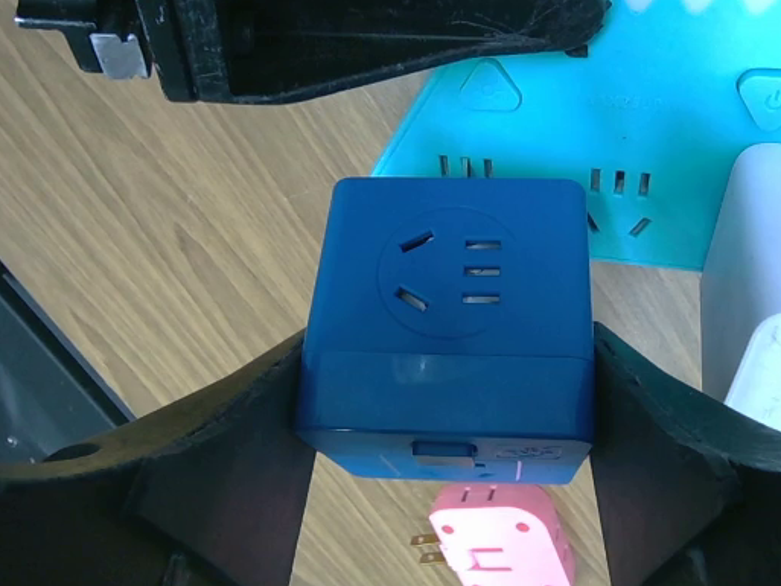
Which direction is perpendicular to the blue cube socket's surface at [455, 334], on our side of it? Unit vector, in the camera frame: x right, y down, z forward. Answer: (-0.15, -0.43, -0.89)
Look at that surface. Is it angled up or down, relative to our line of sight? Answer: Up
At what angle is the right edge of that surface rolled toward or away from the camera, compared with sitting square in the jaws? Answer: Toward by 1 degree
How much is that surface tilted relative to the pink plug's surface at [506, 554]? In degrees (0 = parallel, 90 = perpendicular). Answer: 56 degrees
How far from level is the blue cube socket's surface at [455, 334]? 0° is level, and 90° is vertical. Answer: 56 degrees
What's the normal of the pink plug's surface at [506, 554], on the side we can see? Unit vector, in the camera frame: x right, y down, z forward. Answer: (-0.36, 0.49, -0.80)
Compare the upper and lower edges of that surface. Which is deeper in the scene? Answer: Lower
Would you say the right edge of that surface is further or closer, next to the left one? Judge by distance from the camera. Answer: Closer
